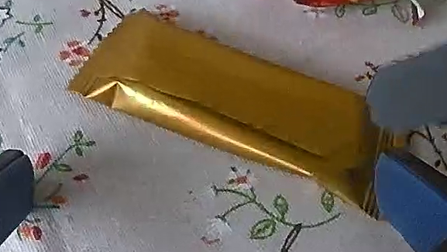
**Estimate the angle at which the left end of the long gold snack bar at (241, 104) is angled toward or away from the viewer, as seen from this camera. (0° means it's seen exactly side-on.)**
6° away

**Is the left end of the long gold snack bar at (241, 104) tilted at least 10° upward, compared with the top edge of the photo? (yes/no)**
Yes

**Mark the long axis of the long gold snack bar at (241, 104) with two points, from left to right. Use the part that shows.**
(87, 41) and (396, 163)

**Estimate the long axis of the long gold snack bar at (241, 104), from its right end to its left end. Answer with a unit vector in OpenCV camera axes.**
[-0.92, -0.38, 0.11]

